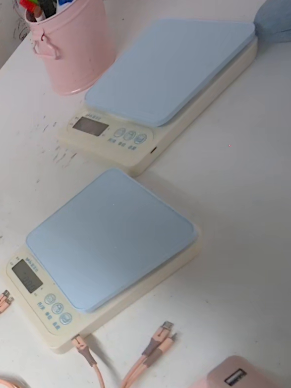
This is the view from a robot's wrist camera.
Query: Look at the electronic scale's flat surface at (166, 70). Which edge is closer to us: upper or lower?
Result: lower
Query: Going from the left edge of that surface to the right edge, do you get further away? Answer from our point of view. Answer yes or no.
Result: no
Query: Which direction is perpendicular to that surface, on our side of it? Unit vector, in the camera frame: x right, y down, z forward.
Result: [-0.17, -0.60, -0.78]
